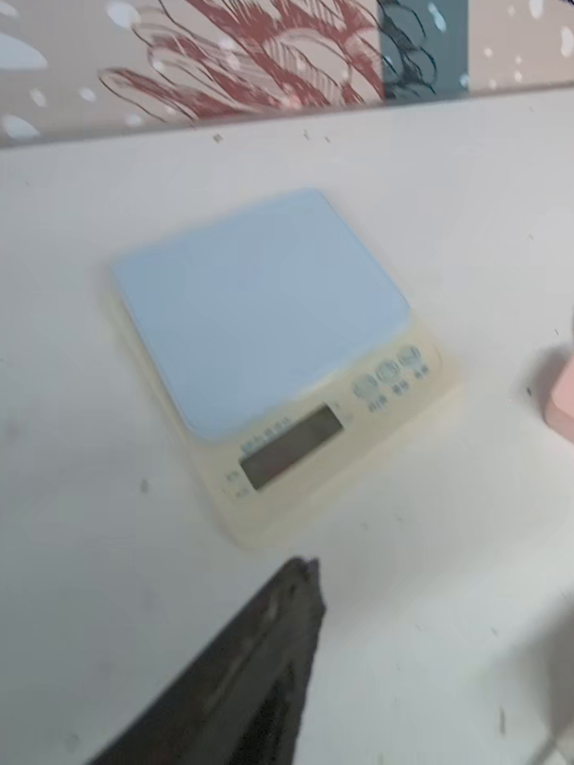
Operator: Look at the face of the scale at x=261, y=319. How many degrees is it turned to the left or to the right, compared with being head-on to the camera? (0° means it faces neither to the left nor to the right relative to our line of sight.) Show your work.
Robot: Normal (right, down, forward): [-0.14, -0.48, -0.87]
Result: Left by 11°.
